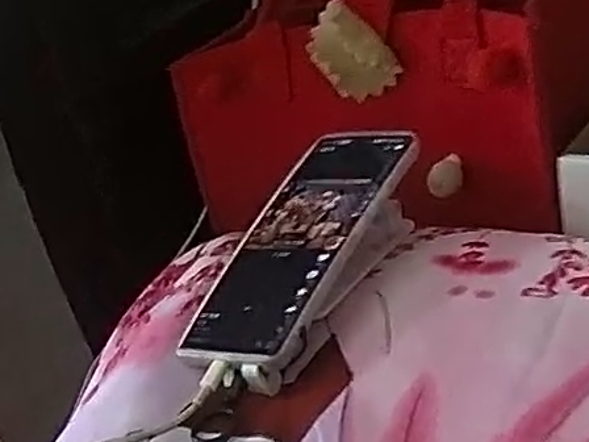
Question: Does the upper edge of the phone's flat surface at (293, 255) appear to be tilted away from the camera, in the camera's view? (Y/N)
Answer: Y

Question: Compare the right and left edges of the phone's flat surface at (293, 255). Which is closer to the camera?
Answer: right

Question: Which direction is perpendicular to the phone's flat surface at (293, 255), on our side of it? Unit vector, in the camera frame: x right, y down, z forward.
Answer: x=-0.41, y=-0.72, z=-0.56

